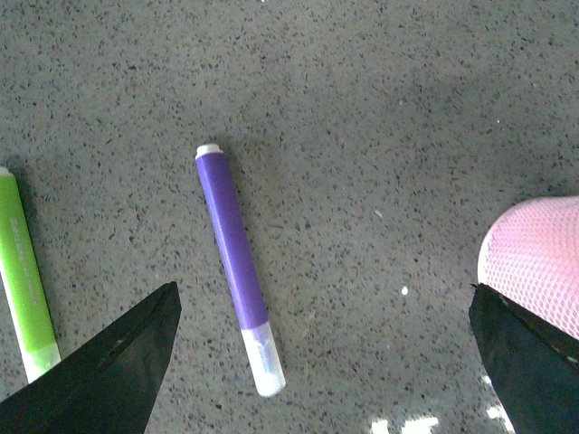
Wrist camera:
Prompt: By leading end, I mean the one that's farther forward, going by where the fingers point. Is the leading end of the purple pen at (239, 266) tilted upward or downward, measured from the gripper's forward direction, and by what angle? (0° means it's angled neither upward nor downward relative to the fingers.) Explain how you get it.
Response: Ends: upper (207, 144); lower (273, 395)
Axis, lower to upper (right, down, forward): (-0.26, -0.96, 0.05)
Fingers: (0.00, -0.49, 0.87)
Result: upward by 58 degrees

